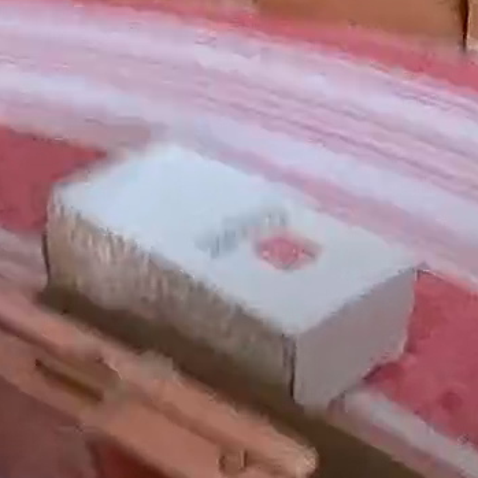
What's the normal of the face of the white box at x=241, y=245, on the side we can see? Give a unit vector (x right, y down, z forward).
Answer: (0.01, -0.84, -0.55)
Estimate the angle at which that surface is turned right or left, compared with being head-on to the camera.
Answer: right by 1 degree
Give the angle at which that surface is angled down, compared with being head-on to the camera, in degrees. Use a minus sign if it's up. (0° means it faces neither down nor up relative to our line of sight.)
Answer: -56
